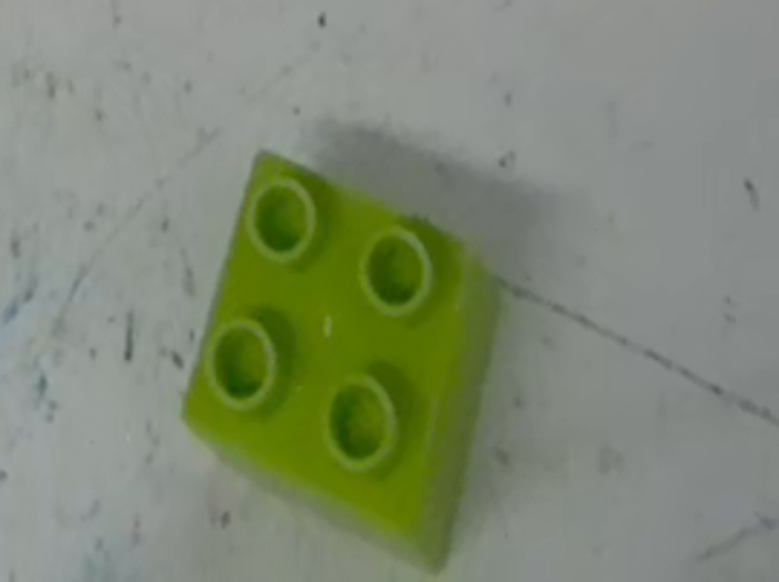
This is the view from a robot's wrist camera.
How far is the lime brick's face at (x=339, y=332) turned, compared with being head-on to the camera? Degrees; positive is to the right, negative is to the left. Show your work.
Normal (right, down, forward): [-0.19, -0.27, -0.94]
Result: -13
